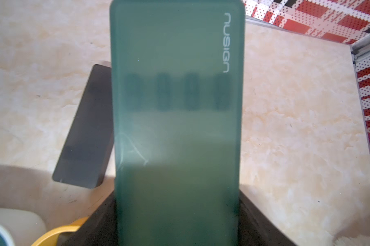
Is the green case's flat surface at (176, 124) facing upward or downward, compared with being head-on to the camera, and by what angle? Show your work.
Normal (right, down, forward): x=0.09, y=0.10, z=-0.99
Result: down by 6 degrees
